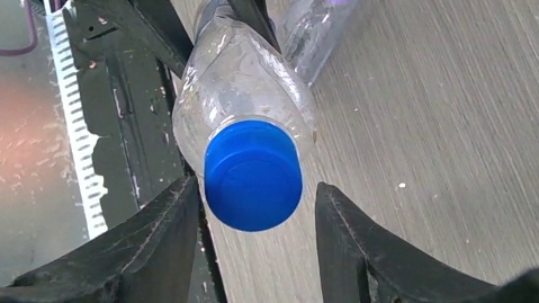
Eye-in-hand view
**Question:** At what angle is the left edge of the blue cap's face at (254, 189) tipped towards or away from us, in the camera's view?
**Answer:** 5 degrees towards

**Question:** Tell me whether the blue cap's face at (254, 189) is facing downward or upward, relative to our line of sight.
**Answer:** down

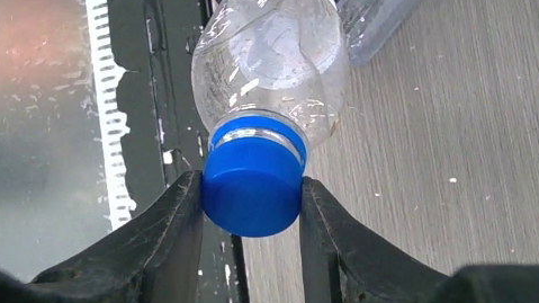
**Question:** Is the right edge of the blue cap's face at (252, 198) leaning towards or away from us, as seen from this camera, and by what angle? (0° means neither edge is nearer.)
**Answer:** 5 degrees towards

